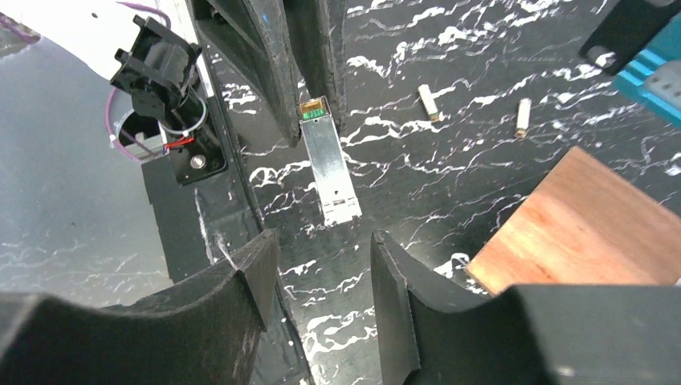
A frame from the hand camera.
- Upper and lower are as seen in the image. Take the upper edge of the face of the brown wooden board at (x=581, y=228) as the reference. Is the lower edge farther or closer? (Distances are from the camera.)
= closer
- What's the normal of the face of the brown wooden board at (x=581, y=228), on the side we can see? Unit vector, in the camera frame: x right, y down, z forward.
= [-0.05, -0.36, -0.93]
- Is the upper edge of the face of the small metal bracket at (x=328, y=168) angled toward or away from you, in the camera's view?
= away from me
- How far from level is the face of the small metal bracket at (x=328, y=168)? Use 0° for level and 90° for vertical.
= 5 degrees
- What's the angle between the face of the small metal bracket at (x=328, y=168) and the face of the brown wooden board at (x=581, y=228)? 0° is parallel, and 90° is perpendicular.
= 5 degrees
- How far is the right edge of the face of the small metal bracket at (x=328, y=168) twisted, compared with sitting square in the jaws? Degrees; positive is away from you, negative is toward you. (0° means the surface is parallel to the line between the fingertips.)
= -4
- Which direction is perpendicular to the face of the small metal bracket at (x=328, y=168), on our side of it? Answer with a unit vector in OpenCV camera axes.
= [-0.06, -0.28, -0.96]
